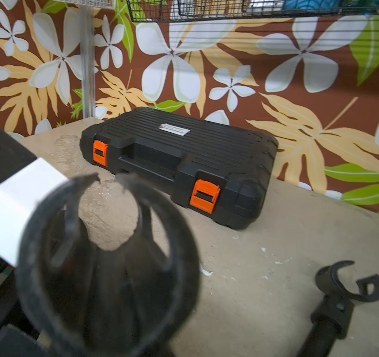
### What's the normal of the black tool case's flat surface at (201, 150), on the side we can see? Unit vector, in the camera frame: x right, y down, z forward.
x=0.22, y=-0.84, z=-0.50

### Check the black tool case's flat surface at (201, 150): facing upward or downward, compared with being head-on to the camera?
Up

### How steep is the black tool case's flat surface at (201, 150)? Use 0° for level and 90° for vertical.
0 deg

